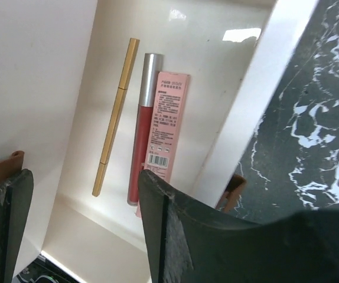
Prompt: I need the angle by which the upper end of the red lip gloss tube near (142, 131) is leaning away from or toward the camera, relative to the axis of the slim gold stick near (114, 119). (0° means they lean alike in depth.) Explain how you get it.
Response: Ends: upper (154, 53); lower (130, 205)
Axis, lower to upper (right, down, forward): [0.18, -0.92, -0.35]
Other ends: upper (135, 38); lower (95, 196)
Other axis, lower to upper: [0.31, -0.88, -0.35]
Result: Away from the camera by 1°.

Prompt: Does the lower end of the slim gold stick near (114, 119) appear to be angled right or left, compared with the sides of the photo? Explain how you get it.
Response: Ends: lower (95, 196); upper (135, 38)
Result: Left.

